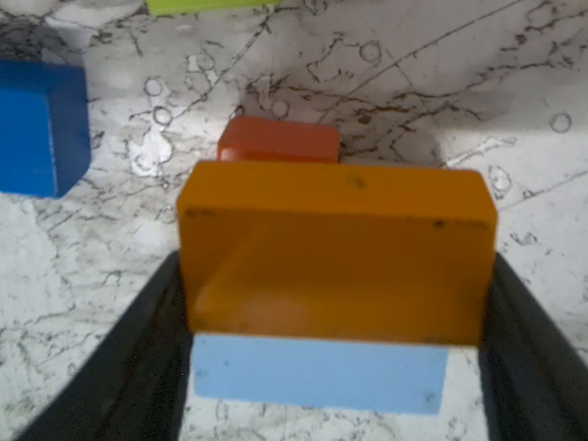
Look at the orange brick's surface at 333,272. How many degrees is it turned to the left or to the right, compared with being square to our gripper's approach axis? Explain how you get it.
Normal (right, down, forward): (-0.12, 0.59, -0.80)
Fingers: (0.06, -0.76, 0.65)
Result: Left by 3 degrees
